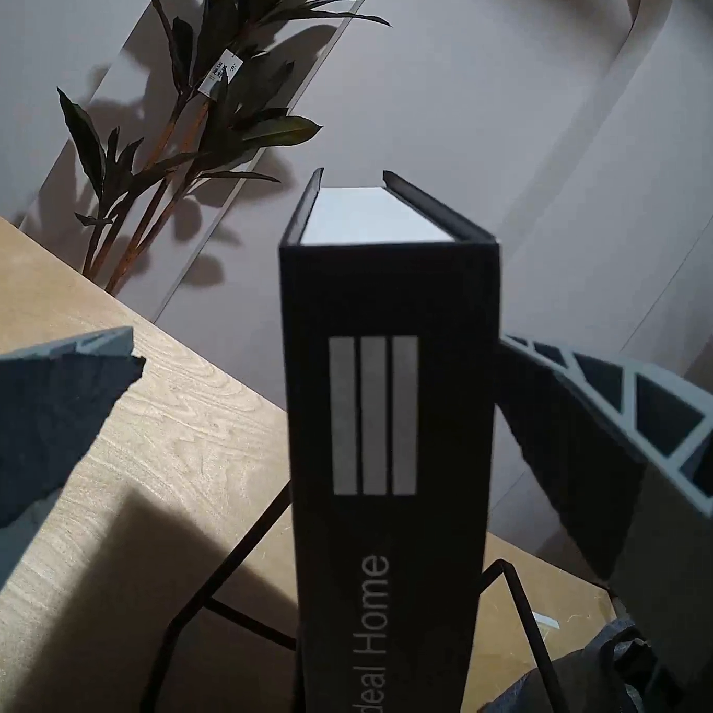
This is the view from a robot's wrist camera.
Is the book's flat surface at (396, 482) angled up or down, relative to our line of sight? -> down
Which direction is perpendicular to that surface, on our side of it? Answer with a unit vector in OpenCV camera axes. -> [0.01, 0.41, -0.91]
